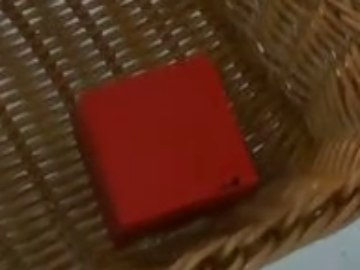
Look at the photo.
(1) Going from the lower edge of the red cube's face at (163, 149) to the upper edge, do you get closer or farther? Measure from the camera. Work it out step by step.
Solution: Normal (right, down, forward): (0.05, -0.38, -0.92)
Result: Farther
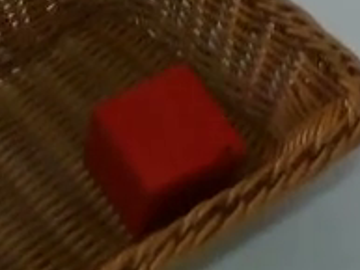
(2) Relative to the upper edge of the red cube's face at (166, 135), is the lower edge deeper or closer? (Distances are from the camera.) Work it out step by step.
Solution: Normal (right, down, forward): (0.13, -0.55, -0.82)
Result: Closer
